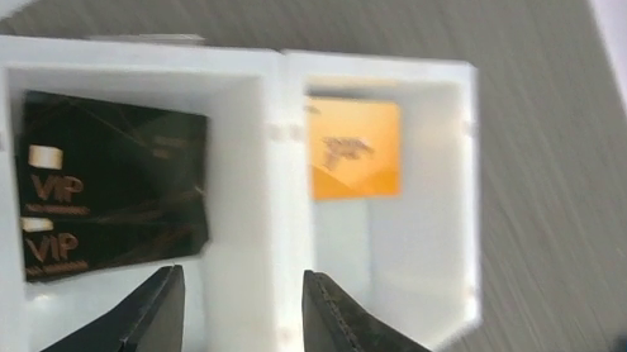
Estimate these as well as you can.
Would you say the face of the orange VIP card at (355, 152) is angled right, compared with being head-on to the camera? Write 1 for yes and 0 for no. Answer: 1
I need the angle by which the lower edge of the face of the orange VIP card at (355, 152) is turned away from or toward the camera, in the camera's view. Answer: 0 degrees
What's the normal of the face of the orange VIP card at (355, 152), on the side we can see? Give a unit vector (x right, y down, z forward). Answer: (0.56, 0.03, -0.83)
